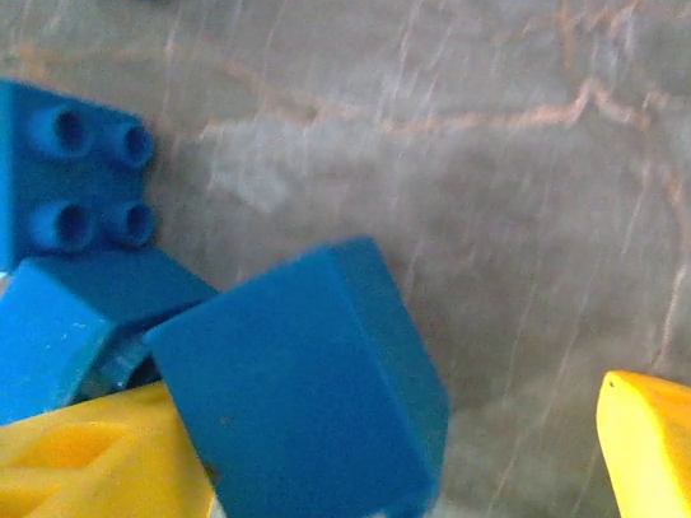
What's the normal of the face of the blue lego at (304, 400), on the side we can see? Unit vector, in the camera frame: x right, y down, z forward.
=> (-0.21, 0.04, -0.98)
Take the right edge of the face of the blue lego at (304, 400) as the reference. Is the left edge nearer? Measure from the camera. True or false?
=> False
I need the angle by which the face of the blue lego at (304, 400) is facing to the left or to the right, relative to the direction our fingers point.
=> 5° left
